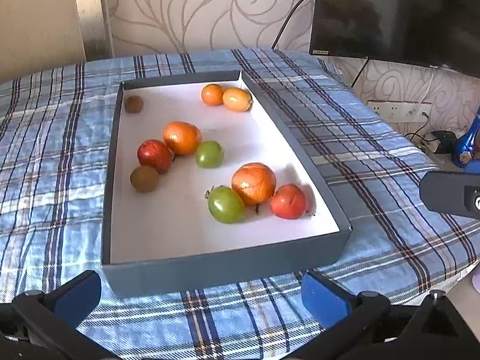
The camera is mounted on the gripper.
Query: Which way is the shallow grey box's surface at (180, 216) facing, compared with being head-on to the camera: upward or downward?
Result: upward
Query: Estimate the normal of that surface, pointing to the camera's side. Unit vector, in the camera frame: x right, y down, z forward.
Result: (0.08, -0.75, -0.65)
